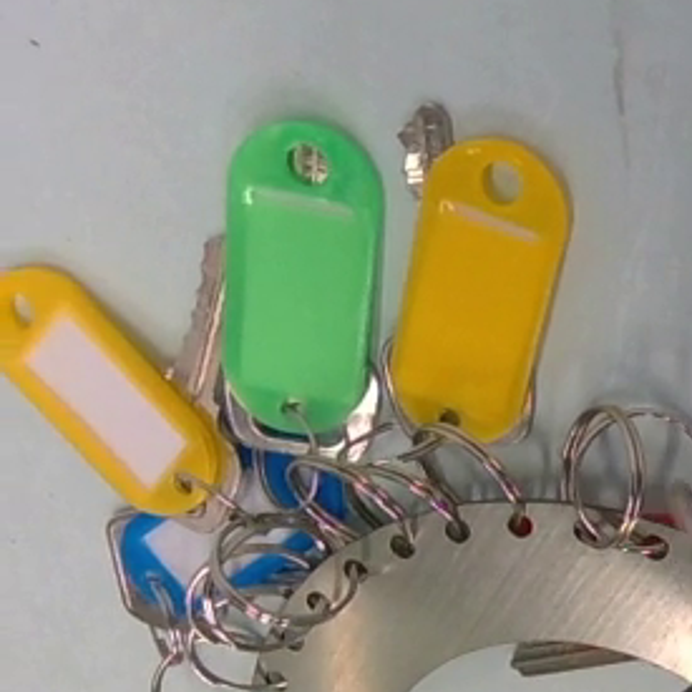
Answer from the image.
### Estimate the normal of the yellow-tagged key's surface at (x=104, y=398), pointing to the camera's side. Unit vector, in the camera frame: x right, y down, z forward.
x=-0.52, y=0.16, z=-0.84

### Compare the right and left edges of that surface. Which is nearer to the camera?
right

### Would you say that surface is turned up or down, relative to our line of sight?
down

